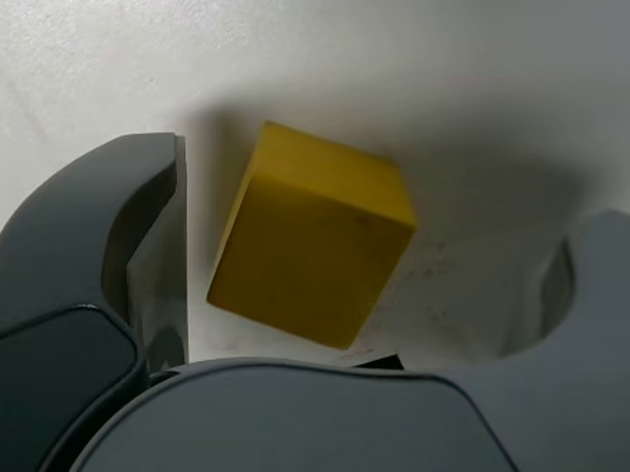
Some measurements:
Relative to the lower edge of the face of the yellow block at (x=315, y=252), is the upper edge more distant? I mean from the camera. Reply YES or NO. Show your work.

Normal (right, down, forward): x=0.04, y=0.34, z=-0.94
Result: NO

